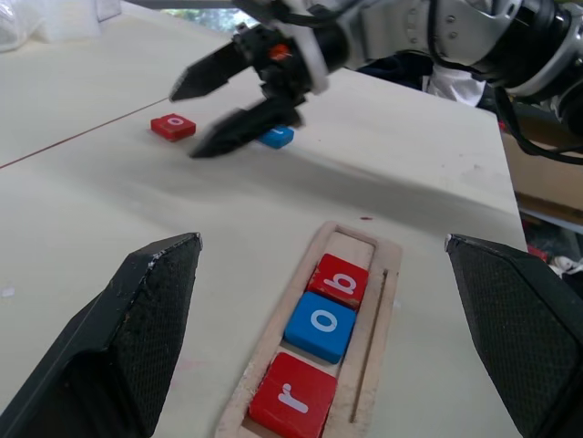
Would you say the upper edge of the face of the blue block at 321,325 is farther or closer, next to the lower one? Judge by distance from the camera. farther
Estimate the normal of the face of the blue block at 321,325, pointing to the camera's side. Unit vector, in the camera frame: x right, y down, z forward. (0.18, -0.78, -0.61)
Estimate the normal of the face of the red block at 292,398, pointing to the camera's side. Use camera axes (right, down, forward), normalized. (0.19, -0.77, -0.60)
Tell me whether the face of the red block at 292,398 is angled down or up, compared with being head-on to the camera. up
